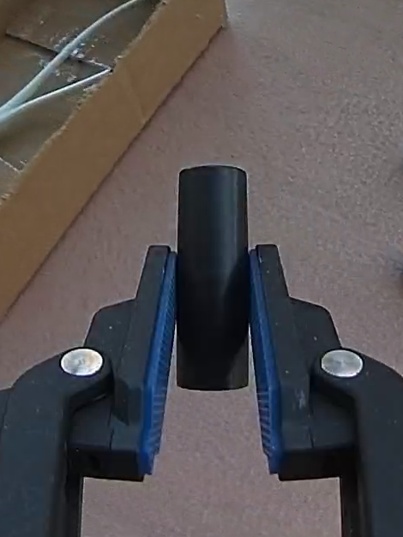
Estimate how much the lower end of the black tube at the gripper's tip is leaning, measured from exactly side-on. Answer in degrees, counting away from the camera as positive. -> 2
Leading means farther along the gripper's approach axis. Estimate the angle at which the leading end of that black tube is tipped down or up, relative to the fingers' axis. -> 61 degrees up
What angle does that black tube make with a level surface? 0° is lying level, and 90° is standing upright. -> 20 degrees
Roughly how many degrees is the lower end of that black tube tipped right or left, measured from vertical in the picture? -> 2 degrees right
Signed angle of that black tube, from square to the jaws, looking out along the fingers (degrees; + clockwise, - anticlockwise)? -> -2
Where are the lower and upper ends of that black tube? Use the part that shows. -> (216, 390) and (208, 165)
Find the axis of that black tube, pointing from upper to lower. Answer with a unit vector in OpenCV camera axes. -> (0.03, 1.00, 0.01)
